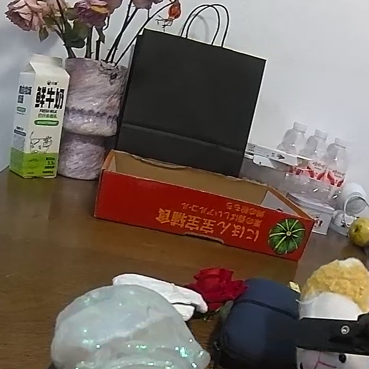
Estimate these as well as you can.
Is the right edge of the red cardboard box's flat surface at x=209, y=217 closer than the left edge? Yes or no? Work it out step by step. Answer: Normal (right, down, forward): (0.10, 0.26, -0.96)
Result: no
